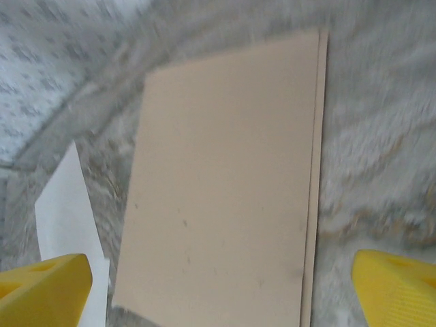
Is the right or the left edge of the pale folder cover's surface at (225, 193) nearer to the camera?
Right.
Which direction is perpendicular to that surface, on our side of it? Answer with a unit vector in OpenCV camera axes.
x=-0.60, y=-0.17, z=-0.78
